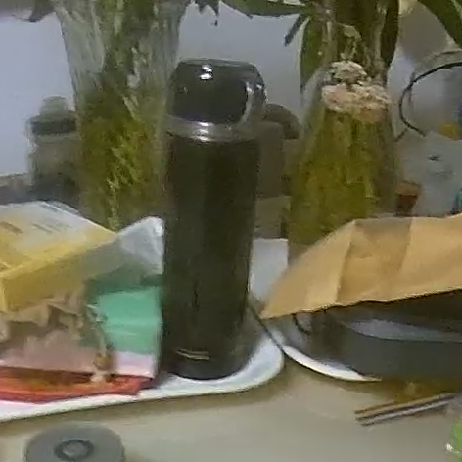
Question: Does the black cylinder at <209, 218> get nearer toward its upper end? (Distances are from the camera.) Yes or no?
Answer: Yes

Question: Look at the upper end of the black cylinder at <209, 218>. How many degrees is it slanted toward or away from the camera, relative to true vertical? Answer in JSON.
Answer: {"direction": "toward", "degrees": 2}

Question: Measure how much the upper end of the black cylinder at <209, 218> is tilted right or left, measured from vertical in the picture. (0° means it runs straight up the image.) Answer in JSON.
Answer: {"direction": "right", "degrees": 4}

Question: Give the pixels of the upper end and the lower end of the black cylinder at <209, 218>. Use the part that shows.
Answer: <218, 60> and <198, 379>

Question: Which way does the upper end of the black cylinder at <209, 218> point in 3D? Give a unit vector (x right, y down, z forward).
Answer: x=0.08, y=-0.93, z=-0.35

